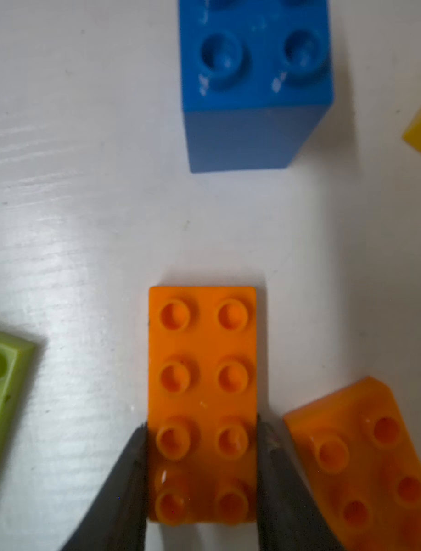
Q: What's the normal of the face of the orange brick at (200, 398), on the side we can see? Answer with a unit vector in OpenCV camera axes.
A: [0.07, -0.06, -1.00]
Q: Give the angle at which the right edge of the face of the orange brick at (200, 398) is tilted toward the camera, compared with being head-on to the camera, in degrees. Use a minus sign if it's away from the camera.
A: -2
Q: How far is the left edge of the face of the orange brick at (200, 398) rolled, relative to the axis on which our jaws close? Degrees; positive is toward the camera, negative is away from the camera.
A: 1
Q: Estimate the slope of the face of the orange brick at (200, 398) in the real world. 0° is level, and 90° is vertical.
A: 3°
